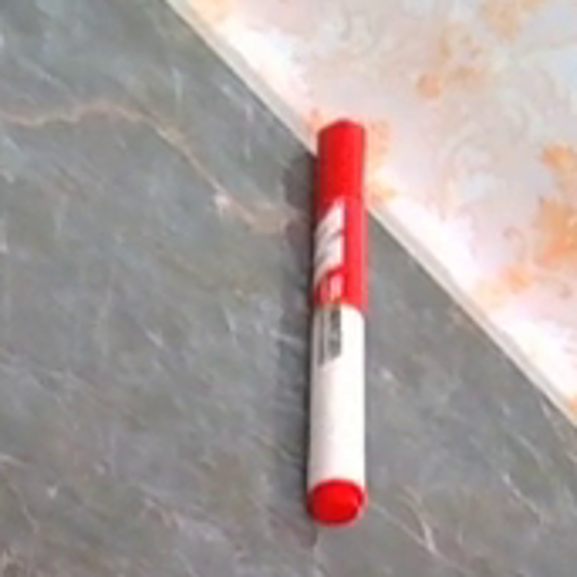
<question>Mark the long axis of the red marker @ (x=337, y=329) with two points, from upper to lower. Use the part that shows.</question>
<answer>(x=342, y=120) and (x=332, y=521)</answer>
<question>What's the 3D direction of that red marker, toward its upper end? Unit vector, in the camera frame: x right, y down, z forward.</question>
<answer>[0.01, -0.70, 0.71]</answer>
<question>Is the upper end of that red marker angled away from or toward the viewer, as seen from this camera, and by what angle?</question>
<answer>Away from the viewer by 45°</answer>
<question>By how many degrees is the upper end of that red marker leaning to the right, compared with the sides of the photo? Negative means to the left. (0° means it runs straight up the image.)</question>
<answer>1</answer>
